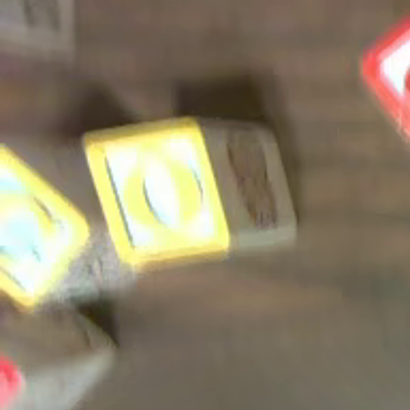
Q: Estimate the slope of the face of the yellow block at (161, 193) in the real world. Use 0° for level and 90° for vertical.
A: 2°
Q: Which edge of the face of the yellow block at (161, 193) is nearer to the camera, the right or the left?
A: right
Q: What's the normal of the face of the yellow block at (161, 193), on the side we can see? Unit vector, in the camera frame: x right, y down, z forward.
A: [-0.58, 0.11, -0.81]
